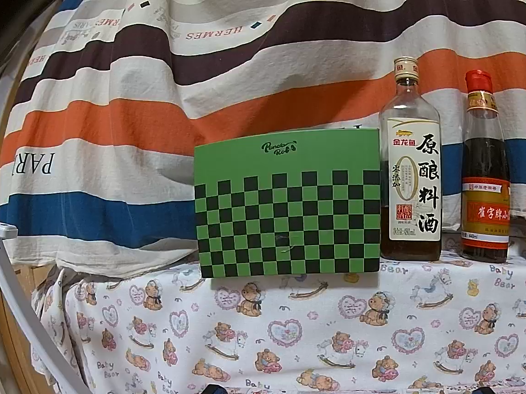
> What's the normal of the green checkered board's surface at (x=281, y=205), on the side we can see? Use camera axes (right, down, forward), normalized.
(-0.26, -0.02, -0.96)
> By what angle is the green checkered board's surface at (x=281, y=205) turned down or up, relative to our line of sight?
0 degrees
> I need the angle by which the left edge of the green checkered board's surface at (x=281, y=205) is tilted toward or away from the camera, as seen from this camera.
away by 12 degrees
